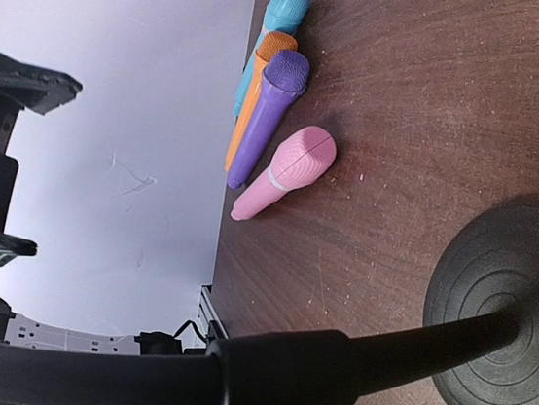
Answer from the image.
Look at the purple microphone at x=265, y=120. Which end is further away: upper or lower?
The lower end.
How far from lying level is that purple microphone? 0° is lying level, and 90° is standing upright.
4 degrees.
